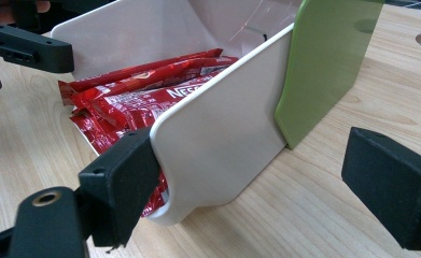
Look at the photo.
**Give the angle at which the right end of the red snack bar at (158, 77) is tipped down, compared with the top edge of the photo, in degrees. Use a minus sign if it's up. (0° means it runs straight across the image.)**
-14

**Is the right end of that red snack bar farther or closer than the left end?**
farther

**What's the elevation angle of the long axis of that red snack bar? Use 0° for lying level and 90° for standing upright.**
14°

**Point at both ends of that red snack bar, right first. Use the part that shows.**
(237, 57) and (68, 100)

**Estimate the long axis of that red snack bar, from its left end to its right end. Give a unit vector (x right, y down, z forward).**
(0.80, -0.35, 0.48)

